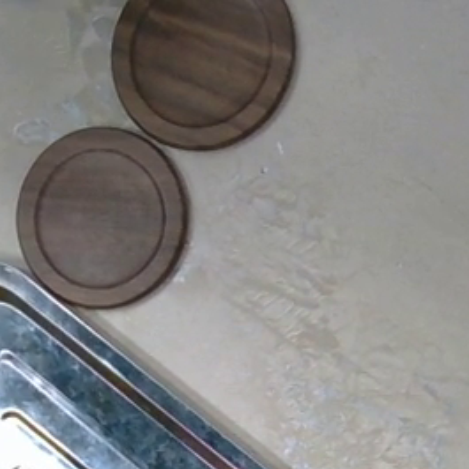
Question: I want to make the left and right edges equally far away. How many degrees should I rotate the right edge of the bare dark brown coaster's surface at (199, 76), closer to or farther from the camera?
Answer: Turn it farther from the camera by 12°.

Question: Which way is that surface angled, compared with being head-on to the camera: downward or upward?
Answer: Up.

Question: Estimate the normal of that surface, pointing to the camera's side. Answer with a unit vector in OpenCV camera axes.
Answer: (-0.14, -0.16, -0.98)

